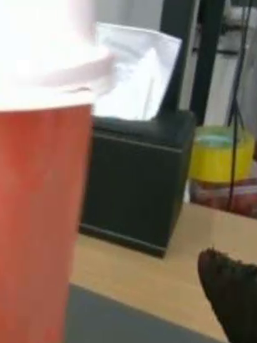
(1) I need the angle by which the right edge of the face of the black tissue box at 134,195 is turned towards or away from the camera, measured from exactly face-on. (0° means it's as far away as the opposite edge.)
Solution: 13° towards the camera
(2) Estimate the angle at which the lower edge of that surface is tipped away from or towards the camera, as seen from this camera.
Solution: 17° away from the camera
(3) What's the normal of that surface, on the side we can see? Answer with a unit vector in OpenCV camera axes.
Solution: x=-0.23, y=0.25, z=-0.94
